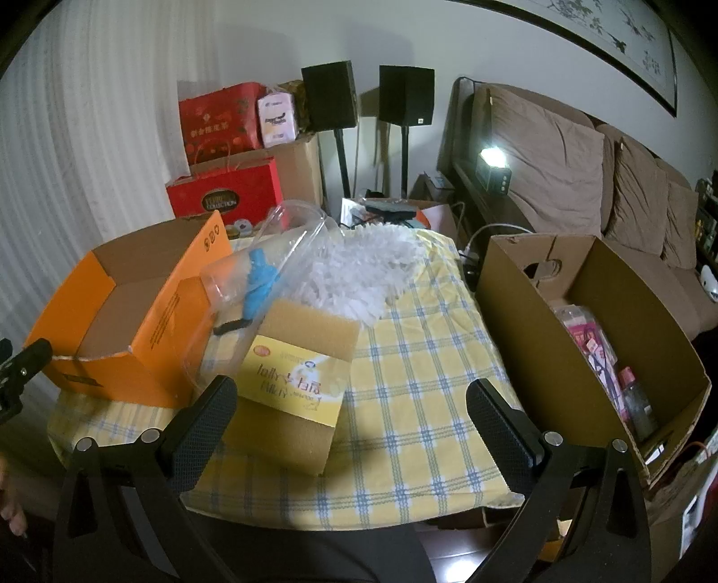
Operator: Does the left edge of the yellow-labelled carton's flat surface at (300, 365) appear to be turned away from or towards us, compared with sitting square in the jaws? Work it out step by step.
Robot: Normal (right, down, forward): (0.17, -0.69, -0.71)
Line between the fingertips: (1.00, 0.00, 0.03)
Result: Towards
